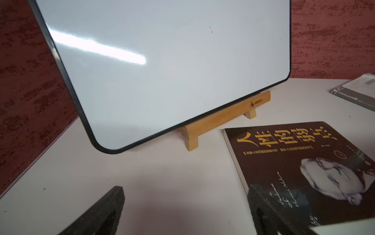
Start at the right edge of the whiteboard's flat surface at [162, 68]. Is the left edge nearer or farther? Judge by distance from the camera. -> nearer
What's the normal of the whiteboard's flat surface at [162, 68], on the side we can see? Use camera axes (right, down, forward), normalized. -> [0.47, 0.16, -0.87]
